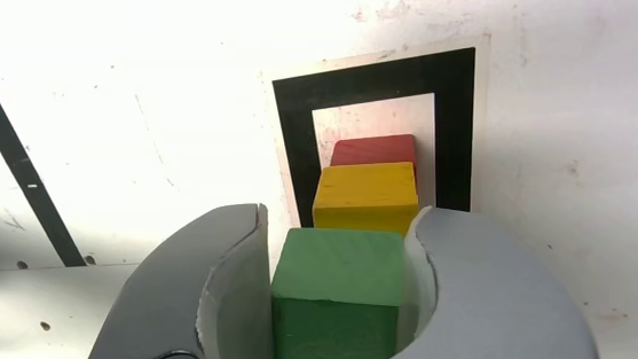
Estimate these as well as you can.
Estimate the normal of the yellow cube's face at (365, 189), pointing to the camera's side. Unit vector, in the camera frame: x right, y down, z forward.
[-0.10, -0.89, -0.44]
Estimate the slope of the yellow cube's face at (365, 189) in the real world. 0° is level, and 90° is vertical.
89 deg
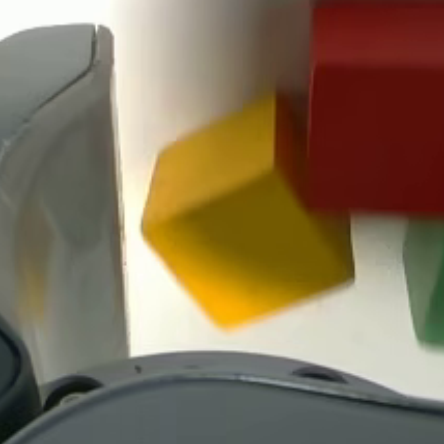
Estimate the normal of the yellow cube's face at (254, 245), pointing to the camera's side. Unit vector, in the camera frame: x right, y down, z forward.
[-0.05, 0.60, -0.80]
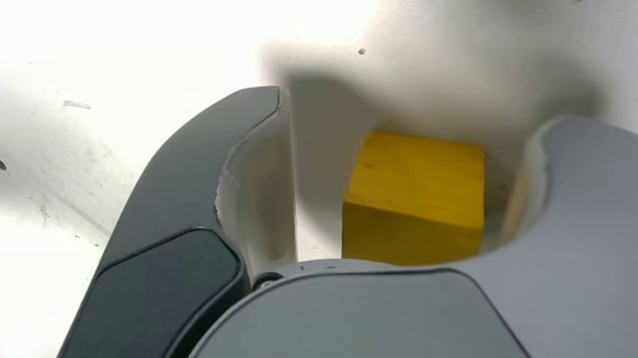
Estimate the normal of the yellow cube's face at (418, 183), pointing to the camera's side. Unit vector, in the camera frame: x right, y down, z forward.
[0.03, -0.75, -0.66]
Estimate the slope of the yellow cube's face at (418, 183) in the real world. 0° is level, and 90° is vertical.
90 deg
